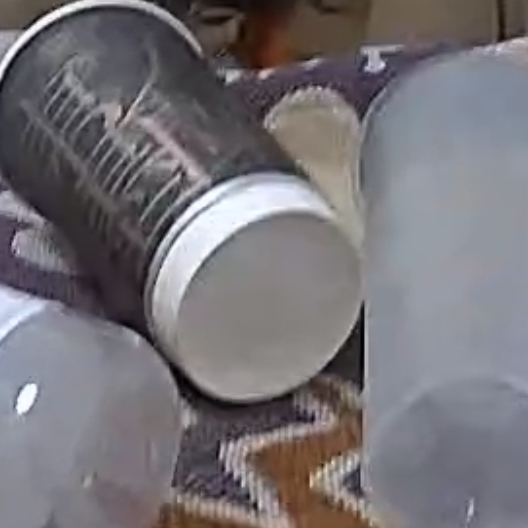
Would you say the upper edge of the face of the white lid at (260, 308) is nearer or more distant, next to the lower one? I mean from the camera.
nearer
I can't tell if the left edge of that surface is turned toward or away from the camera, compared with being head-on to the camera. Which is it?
toward the camera
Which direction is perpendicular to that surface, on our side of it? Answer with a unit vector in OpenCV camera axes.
(0.43, 0.48, -0.77)
